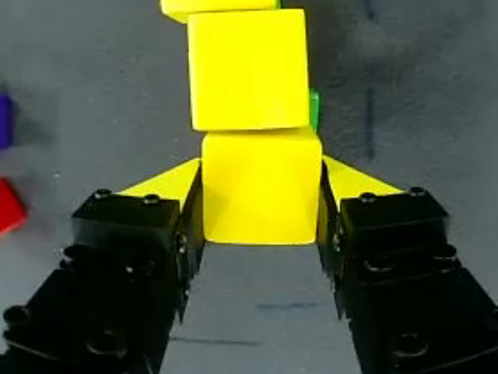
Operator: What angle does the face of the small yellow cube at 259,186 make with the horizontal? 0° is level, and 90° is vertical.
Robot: 1°
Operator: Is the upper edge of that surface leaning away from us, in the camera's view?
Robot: nope
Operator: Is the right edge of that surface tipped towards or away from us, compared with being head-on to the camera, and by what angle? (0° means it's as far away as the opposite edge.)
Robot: 3° towards us
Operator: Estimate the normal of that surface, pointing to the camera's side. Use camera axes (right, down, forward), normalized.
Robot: (-0.09, 0.32, -0.94)
